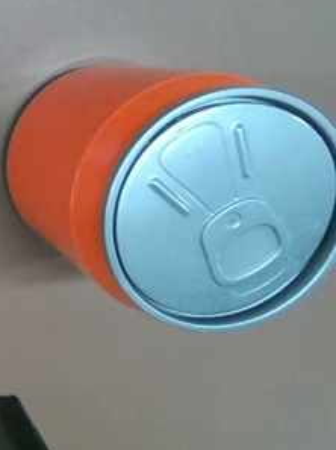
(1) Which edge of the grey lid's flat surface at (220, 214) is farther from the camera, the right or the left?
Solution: The right edge.
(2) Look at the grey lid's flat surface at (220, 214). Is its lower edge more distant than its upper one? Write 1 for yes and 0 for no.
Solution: 1
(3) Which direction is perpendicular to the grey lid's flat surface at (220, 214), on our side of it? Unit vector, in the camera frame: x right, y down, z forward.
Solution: [0.47, 0.30, -0.83]
